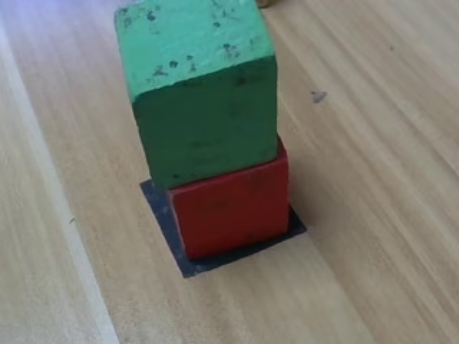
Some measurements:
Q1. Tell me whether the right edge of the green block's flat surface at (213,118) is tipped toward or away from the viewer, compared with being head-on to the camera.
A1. Away

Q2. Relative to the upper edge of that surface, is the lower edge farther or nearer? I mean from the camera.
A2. Farther

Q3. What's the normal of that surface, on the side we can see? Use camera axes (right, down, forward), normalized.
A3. (0.23, 0.69, -0.68)

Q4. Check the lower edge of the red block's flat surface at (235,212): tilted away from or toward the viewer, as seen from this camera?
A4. Away

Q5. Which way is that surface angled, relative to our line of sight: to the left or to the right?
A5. Right

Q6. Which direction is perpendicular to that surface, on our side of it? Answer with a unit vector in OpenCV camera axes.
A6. (0.26, 0.67, -0.69)

